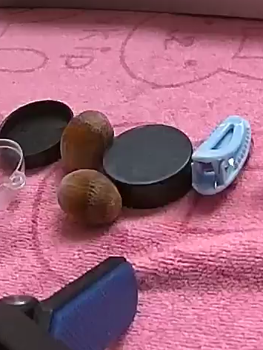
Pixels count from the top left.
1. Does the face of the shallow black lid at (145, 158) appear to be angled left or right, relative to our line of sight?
Left
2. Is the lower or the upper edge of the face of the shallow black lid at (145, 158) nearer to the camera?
The lower edge
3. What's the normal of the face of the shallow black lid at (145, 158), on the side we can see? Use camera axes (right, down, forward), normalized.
x=-0.19, y=-0.74, z=-0.65
